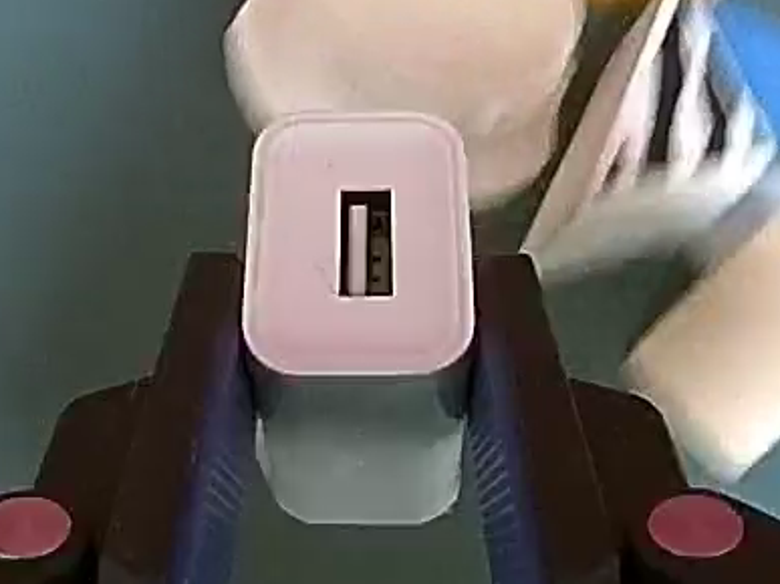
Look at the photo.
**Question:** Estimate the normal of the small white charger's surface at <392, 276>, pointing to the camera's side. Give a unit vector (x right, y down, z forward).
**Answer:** (0.01, -0.50, -0.86)

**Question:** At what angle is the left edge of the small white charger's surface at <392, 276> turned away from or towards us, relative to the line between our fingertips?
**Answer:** 1° away from us

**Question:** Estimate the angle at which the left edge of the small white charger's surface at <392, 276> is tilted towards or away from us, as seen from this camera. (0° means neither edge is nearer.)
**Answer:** 1° towards us

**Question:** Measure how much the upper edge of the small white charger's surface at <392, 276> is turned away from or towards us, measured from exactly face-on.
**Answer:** 31° away from us

